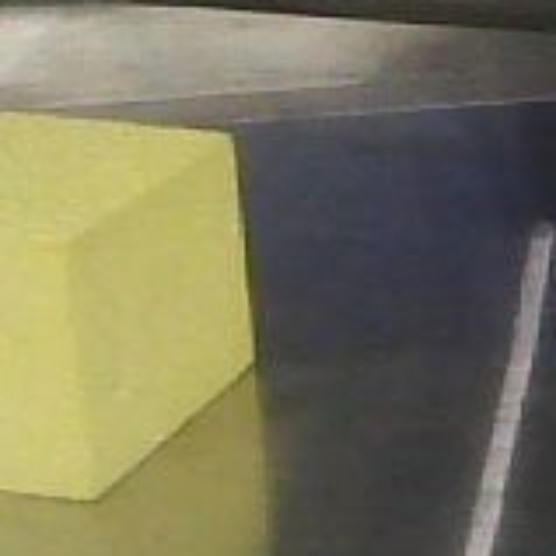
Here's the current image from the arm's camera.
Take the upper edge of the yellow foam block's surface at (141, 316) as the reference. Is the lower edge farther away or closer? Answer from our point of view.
Farther away.
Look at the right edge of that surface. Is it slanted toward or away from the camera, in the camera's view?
Away from the camera.
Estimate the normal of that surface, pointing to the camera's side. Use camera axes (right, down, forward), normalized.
(0.85, 0.11, -0.52)
